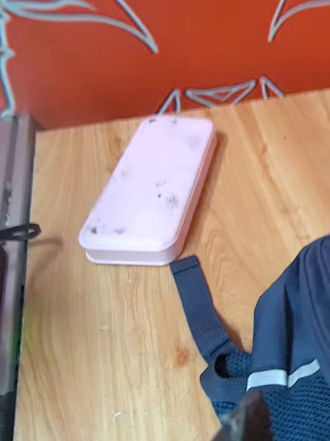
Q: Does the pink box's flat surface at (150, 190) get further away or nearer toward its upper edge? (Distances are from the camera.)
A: further away
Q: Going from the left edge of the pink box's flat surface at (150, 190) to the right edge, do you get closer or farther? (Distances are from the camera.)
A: closer
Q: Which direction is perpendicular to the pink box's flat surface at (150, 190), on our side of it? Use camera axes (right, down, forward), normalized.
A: x=-0.21, y=-0.65, z=-0.73
